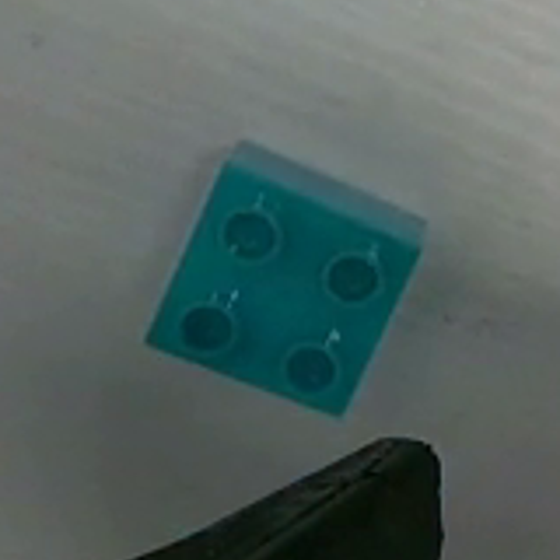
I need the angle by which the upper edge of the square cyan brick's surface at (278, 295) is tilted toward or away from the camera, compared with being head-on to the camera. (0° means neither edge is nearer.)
14° toward the camera

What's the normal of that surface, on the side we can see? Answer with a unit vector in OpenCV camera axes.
x=-0.08, y=0.23, z=-0.97

